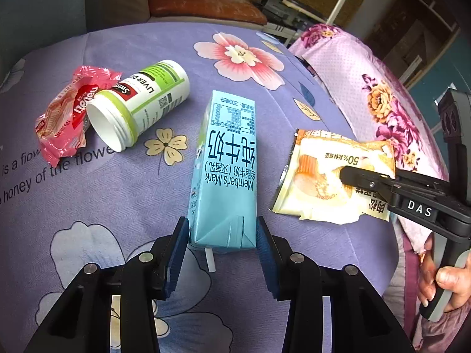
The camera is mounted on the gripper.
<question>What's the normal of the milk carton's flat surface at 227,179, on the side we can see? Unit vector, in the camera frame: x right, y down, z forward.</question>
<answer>(0.33, -0.36, -0.87)</answer>
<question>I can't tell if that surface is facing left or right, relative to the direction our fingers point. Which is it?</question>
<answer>Right.</answer>
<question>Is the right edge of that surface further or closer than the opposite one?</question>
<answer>Further.</answer>
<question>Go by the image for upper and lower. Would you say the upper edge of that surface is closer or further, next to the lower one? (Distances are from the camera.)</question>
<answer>Further.</answer>
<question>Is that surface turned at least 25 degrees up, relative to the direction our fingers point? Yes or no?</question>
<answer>Yes.</answer>
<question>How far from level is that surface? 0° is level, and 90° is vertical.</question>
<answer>2 degrees.</answer>
